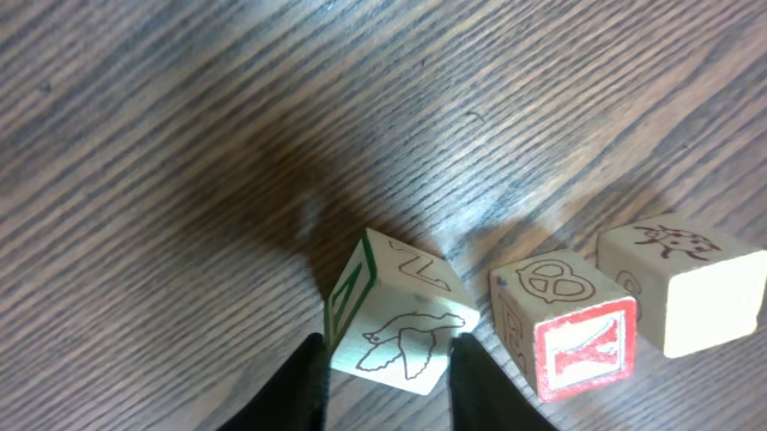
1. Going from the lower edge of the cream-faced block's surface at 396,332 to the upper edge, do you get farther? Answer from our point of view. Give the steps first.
Normal (right, down, forward): x=0.12, y=0.27, z=-0.95
Result: nope
